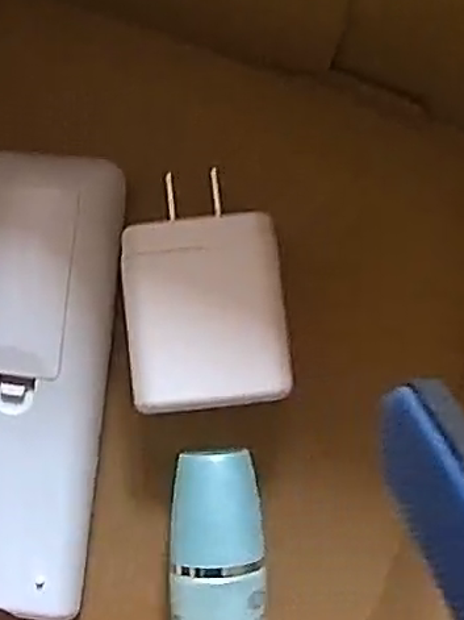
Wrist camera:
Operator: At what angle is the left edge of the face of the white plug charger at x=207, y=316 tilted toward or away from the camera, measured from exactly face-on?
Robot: 2° away from the camera
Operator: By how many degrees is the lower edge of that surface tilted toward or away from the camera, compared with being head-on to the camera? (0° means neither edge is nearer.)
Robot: 7° toward the camera
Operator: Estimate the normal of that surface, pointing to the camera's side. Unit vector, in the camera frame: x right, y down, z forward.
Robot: [-0.01, -0.13, -0.99]
